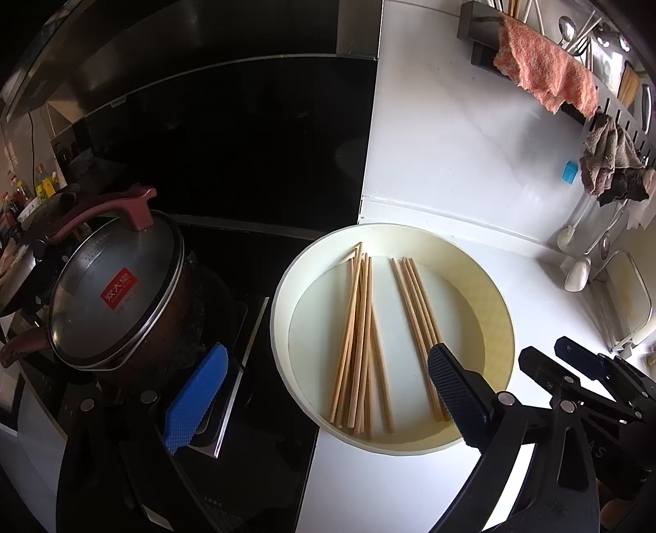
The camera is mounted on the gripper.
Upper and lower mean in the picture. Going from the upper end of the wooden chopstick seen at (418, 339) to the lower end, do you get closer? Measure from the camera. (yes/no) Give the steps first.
Ends: lower (438, 421); upper (392, 258)
Axis, upper to lower (right, down, forward): [0.10, 0.77, -0.63]
Result: Yes.
